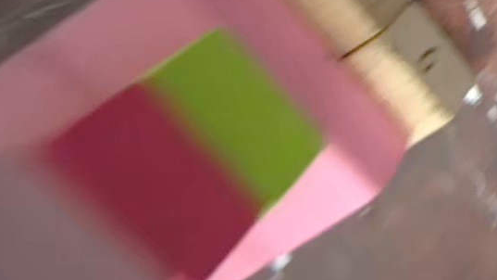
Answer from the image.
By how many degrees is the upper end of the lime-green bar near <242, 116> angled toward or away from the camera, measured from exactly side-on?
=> Toward the camera by 7 degrees.
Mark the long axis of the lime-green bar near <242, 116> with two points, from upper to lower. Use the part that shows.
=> <184, 48> and <299, 181>
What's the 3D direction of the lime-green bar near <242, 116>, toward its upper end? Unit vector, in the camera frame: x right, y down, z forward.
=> x=-0.63, y=-0.76, z=-0.14
